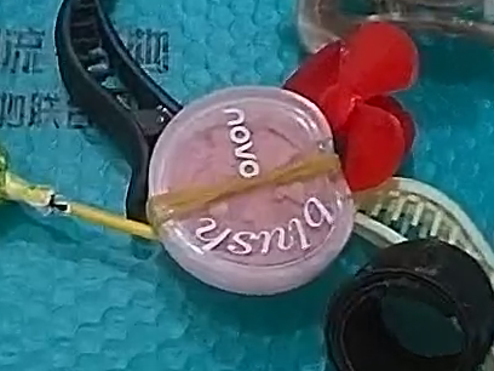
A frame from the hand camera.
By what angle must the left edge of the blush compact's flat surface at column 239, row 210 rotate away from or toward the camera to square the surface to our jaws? turn it away from the camera by 6 deg
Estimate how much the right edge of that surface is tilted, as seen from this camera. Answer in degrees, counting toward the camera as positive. -8
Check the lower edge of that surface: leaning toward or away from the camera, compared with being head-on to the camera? toward
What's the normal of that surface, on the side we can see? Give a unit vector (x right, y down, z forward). [0.13, -0.37, -0.92]
